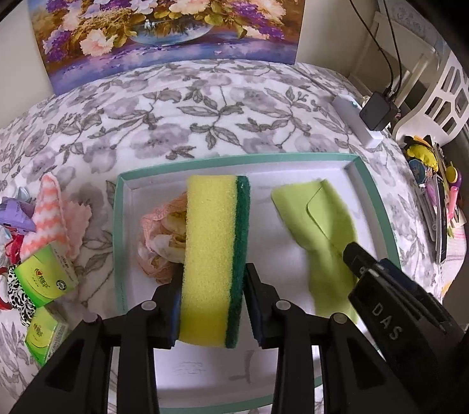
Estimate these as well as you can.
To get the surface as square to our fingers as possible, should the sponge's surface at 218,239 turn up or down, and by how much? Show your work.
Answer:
Normal (right, down, forward): (0.03, -0.10, -0.99)
Fingers: (-0.11, -0.21, 0.97)
Result: Turn it down by 18 deg
